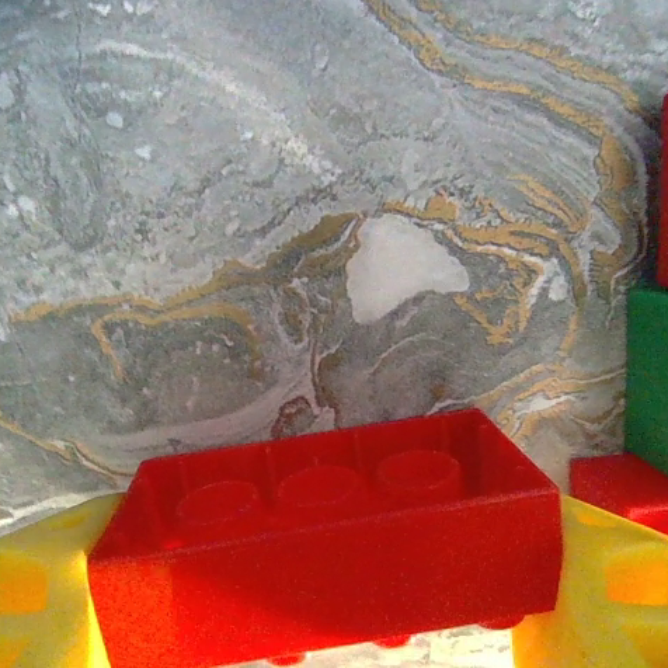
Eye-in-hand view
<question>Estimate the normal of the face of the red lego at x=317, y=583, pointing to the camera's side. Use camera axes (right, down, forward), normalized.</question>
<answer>x=0.09, y=0.16, z=-0.98</answer>
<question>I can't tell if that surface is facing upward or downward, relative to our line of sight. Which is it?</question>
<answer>downward</answer>
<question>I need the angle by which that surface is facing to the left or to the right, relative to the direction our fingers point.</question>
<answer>to the right by 4 deg</answer>
